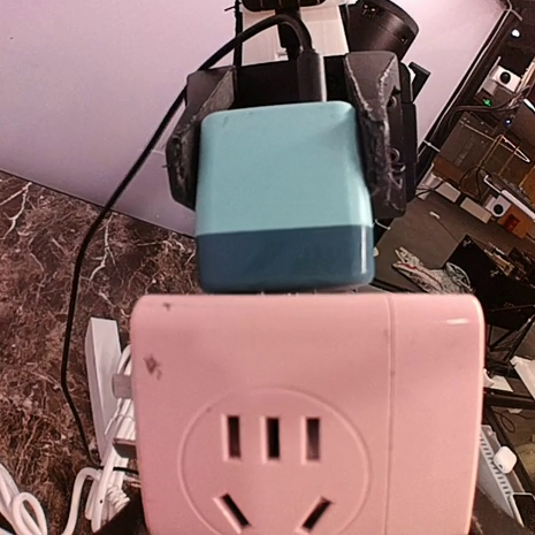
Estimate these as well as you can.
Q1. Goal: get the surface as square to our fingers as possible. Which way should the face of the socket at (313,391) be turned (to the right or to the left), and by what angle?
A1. Turn it right by 1 deg.

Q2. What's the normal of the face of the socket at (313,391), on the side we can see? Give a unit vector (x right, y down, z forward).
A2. (-0.12, -0.10, -0.99)

